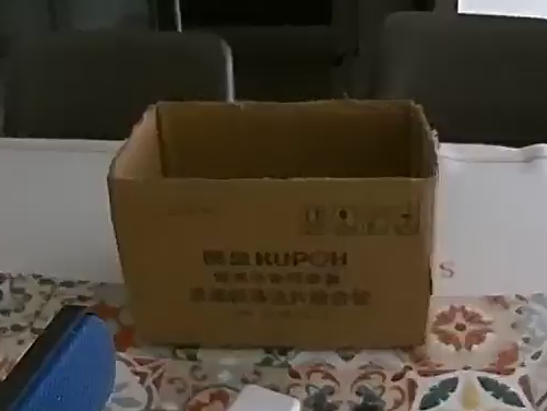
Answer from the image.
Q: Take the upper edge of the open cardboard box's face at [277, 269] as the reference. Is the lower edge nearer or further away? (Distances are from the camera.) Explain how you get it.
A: Normal (right, down, forward): x=-0.10, y=0.52, z=-0.85
Result: Further away.
